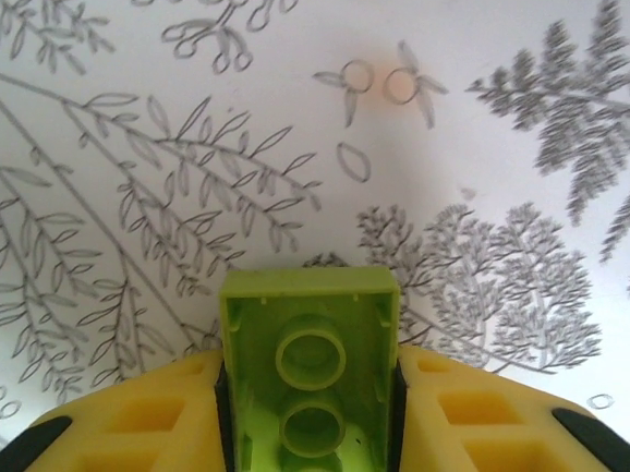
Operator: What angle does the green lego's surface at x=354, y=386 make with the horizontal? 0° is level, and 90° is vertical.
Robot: 5°
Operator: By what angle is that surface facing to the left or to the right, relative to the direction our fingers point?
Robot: 2° right
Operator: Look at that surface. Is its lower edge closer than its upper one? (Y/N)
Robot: N
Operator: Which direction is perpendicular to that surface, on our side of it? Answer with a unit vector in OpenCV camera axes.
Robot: x=0.05, y=0.26, z=-0.96
